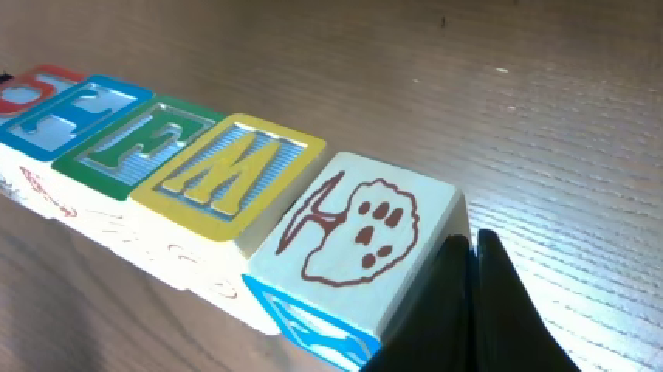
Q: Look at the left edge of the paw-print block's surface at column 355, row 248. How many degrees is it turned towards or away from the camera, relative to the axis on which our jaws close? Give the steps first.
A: Normal (right, down, forward): [-0.29, -0.62, -0.73]
Line between the fingertips: [0.97, 0.03, -0.24]
Result: away by 7 deg
